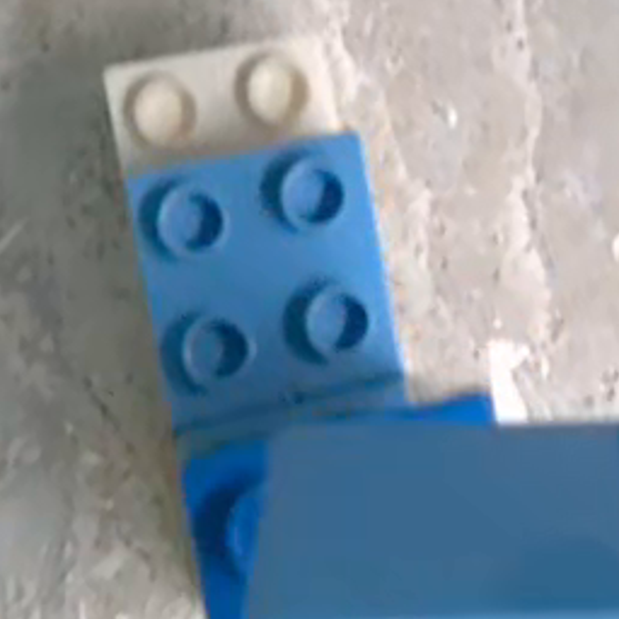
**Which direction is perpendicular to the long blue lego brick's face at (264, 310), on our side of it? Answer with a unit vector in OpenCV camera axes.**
(-0.05, 0.10, -0.99)

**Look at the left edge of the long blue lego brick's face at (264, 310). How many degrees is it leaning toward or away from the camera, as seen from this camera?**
Away by 4 degrees.

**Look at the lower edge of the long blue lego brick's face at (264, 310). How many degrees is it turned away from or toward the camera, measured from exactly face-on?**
Away by 6 degrees.

